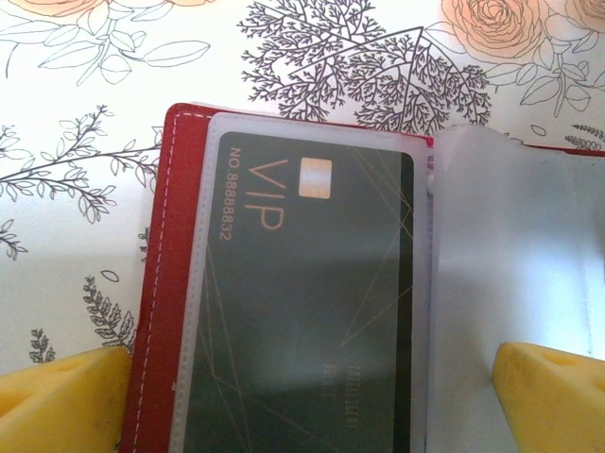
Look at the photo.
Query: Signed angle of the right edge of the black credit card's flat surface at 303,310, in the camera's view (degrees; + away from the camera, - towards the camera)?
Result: 4
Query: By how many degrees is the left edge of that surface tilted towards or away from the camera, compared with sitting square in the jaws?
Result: Towards by 5 degrees
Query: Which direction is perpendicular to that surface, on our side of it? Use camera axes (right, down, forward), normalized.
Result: (0.07, -0.19, -0.98)
